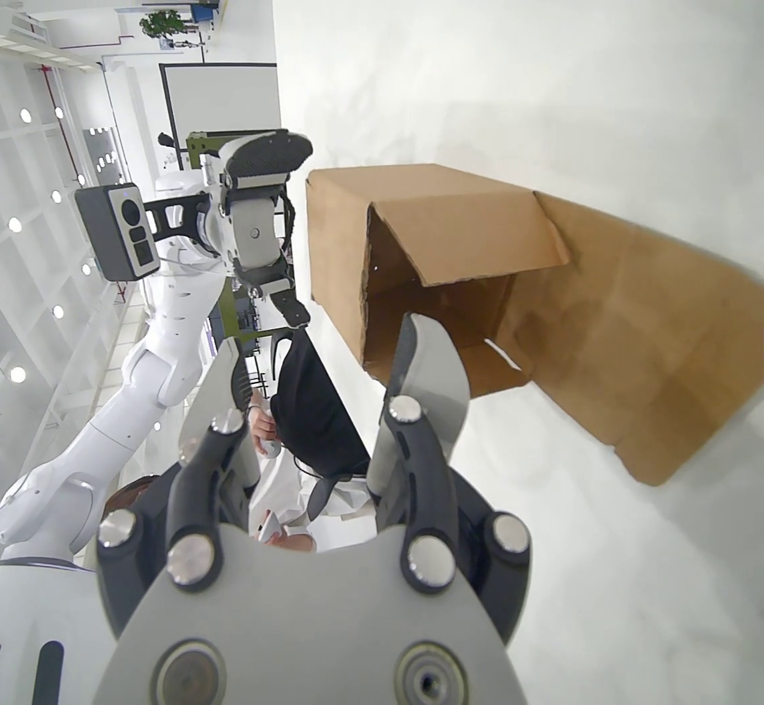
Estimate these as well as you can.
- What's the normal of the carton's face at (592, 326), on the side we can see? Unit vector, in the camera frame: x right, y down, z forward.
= x=-0.89, y=0.23, z=-0.39
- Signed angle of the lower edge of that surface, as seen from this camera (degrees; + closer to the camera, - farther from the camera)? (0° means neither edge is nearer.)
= -14
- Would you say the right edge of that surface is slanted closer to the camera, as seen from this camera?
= yes
